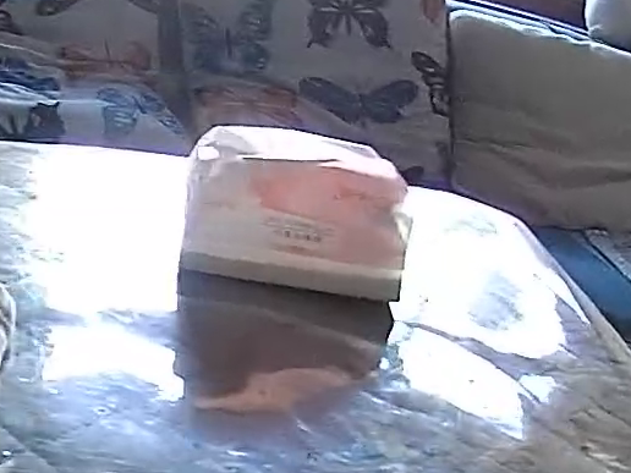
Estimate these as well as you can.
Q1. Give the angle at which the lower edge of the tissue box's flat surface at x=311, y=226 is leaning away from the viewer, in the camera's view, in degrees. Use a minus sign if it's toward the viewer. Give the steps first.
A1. Normal (right, down, forward): [0.13, -0.09, -0.99]
Result: -6

